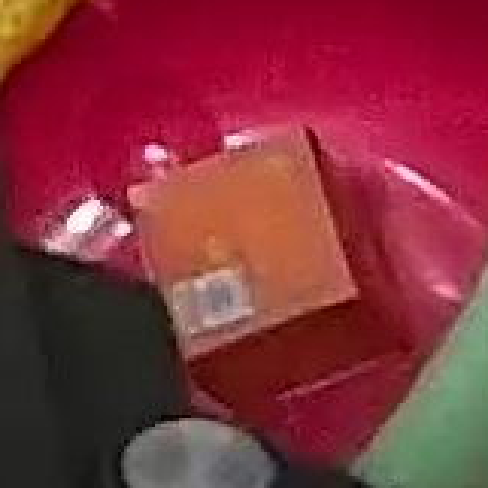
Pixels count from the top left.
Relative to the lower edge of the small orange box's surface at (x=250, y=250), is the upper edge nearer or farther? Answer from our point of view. farther
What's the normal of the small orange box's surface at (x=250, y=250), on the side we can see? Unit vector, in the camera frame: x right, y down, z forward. (-0.17, -0.38, -0.91)
